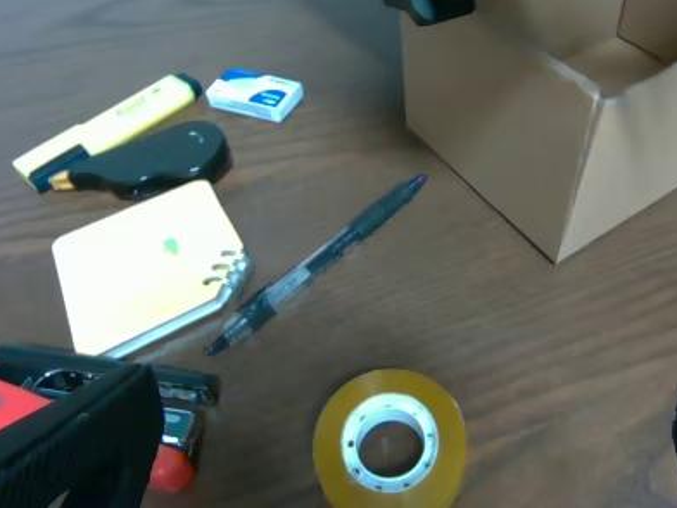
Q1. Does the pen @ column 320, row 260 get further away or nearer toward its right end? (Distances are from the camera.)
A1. Further away

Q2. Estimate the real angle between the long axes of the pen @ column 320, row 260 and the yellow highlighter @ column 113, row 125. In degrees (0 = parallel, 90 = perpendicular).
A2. 2°

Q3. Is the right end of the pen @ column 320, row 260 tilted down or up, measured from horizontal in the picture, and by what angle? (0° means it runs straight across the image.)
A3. Up by 38°

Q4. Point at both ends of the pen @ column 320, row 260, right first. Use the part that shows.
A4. column 425, row 176 and column 205, row 352

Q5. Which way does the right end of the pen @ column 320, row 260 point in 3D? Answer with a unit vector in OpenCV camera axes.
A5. [0.72, -0.58, 0.39]

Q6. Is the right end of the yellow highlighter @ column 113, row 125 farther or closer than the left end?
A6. Farther

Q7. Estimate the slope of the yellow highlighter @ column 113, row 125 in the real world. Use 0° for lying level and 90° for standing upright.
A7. 3°

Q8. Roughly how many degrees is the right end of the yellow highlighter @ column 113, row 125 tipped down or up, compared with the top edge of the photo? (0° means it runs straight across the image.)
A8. Up by 27°

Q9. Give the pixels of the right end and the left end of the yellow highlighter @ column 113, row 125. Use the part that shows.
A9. column 198, row 82 and column 19, row 173

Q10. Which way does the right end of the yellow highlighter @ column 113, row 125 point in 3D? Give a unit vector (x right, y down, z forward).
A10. [0.70, -0.59, 0.42]

